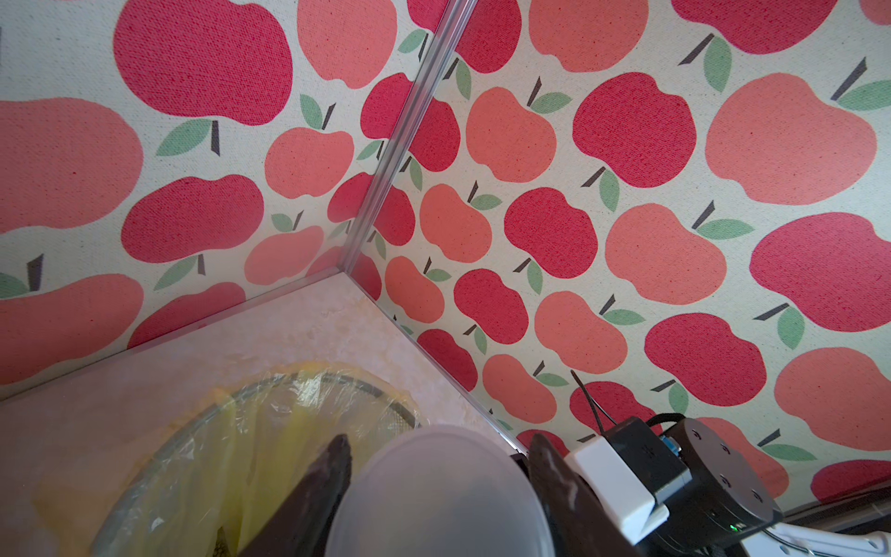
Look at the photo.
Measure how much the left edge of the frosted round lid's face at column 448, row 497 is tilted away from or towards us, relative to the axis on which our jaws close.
3° towards us.
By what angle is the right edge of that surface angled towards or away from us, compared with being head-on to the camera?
4° away from us.
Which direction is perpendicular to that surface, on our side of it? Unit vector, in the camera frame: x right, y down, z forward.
(0.06, -0.48, -0.88)
